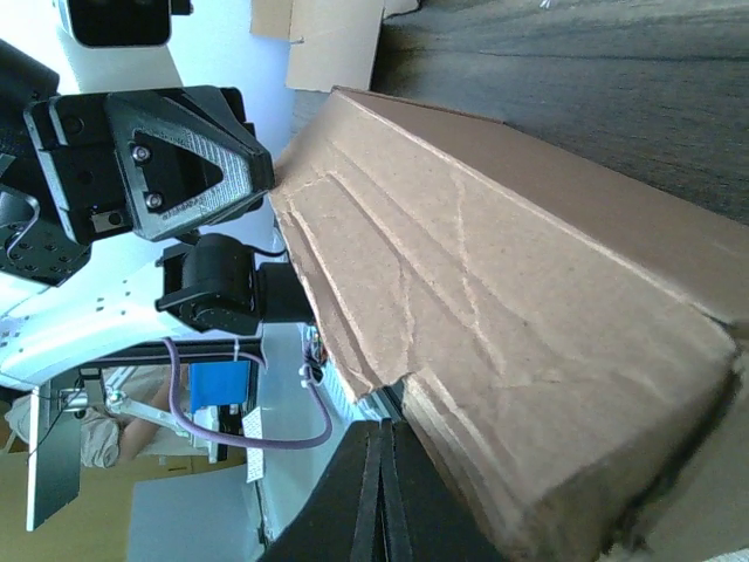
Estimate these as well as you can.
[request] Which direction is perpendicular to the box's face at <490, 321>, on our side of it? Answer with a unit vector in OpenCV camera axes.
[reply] (-0.52, -0.54, -0.67)
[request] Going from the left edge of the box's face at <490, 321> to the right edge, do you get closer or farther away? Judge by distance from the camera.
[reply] closer
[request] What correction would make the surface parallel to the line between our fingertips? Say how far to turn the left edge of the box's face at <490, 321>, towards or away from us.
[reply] turn it towards us by 31 degrees
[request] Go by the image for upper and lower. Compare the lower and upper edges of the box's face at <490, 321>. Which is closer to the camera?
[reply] the lower edge
